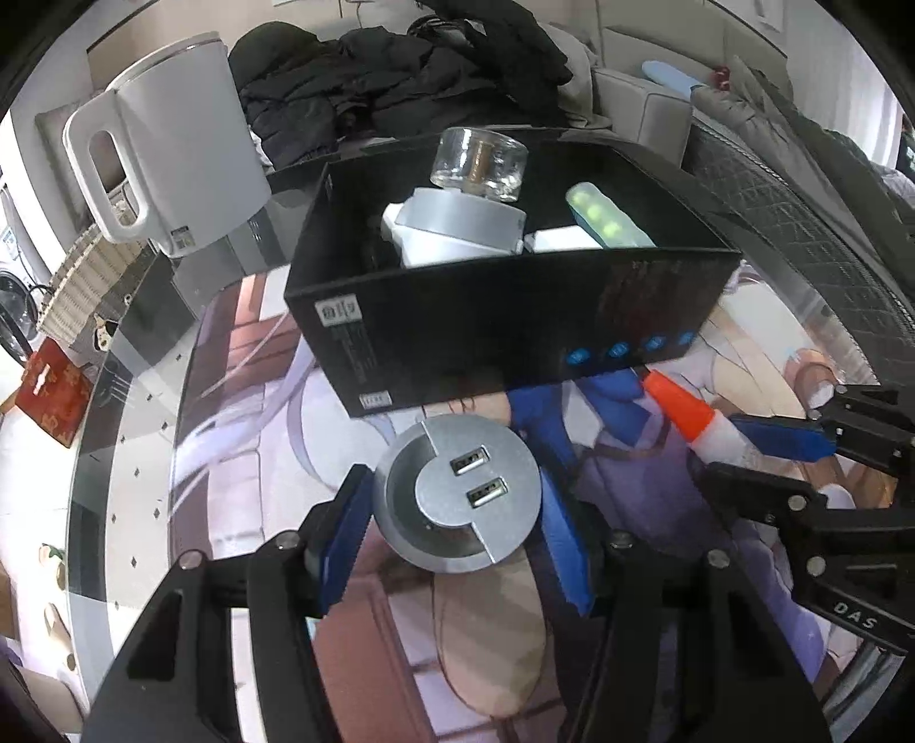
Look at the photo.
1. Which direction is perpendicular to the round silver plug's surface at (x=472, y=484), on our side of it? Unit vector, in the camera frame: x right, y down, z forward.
(-0.06, -0.55, -0.84)
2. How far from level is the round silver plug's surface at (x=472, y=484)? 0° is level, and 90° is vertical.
4°
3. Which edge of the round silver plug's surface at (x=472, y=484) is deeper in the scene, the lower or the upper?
Upper
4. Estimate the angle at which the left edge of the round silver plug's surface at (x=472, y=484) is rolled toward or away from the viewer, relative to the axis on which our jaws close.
5° away
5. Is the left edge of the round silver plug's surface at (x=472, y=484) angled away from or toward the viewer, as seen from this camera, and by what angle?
1° away
